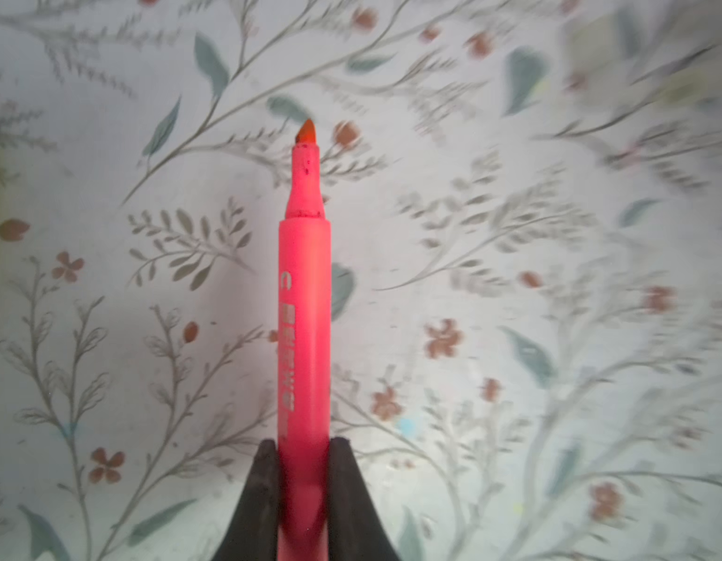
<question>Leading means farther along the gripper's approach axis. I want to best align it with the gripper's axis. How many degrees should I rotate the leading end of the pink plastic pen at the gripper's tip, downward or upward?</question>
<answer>Turn it 62 degrees downward</answer>
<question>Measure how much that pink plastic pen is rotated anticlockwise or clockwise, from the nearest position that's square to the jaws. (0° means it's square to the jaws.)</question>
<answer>1 degree clockwise</answer>
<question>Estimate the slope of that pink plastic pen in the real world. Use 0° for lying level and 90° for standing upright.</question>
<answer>3 degrees</answer>
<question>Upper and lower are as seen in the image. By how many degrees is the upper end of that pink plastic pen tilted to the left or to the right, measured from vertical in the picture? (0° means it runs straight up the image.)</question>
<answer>1 degree to the right</answer>
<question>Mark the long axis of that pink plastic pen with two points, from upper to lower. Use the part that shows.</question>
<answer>307,120 and 299,560</answer>
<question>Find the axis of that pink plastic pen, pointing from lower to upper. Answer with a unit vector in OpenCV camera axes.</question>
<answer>x=0.01, y=-1.00, z=0.02</answer>
